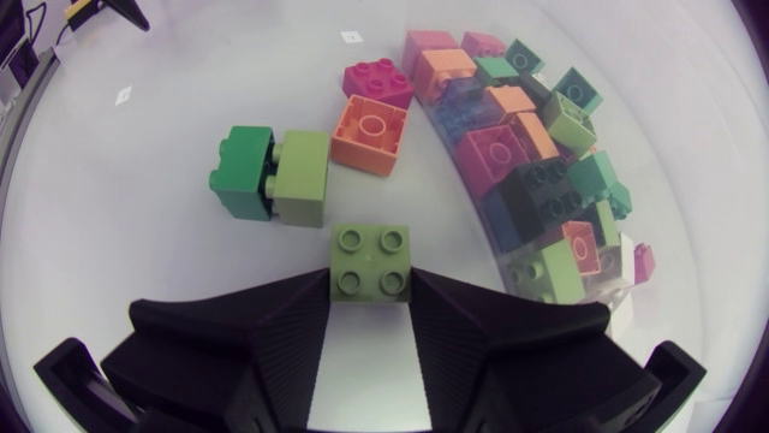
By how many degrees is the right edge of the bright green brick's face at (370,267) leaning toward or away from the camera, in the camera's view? Away by 1 degree.
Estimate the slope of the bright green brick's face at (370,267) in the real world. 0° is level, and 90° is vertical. 10 degrees.
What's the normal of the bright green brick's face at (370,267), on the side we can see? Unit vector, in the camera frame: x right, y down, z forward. x=0.06, y=-0.29, z=-0.96
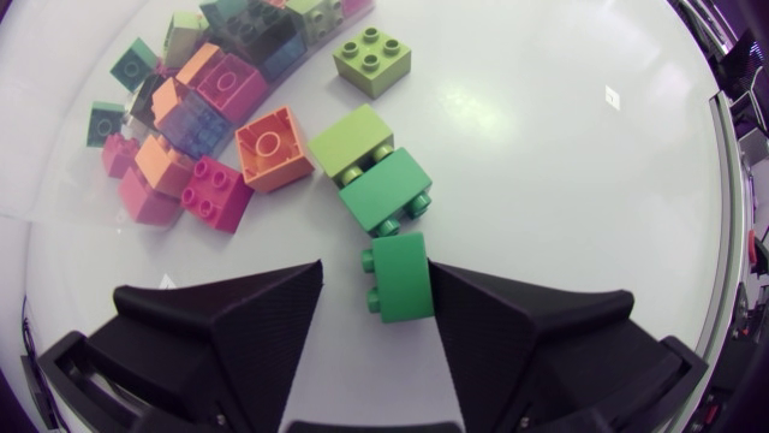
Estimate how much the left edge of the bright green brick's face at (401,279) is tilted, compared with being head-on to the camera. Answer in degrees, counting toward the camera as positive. 4
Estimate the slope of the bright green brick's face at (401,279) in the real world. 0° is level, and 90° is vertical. 5 degrees.
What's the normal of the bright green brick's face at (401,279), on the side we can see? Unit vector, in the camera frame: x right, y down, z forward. x=0.01, y=-0.10, z=-1.00
